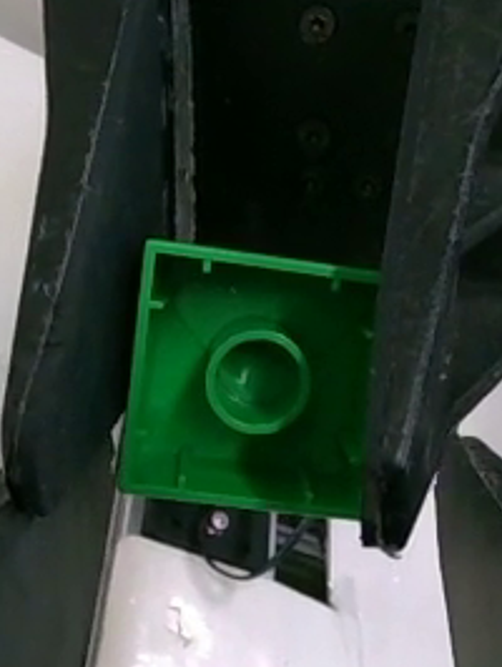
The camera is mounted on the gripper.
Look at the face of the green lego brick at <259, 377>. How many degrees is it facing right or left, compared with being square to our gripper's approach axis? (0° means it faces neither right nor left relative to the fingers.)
right by 1°
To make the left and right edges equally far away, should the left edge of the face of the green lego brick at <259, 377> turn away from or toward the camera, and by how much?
turn it toward the camera by 2°
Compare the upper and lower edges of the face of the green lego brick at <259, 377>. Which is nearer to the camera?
upper
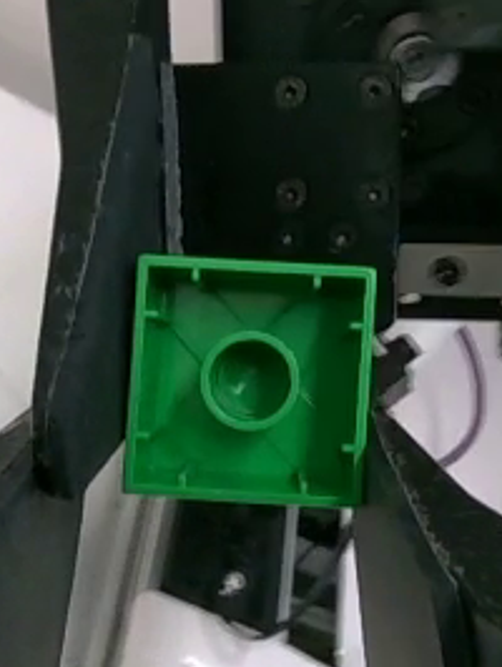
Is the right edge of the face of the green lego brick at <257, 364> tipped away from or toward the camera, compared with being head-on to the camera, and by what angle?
toward by 5°
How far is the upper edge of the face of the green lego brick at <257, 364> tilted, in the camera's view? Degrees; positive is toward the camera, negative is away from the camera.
-2
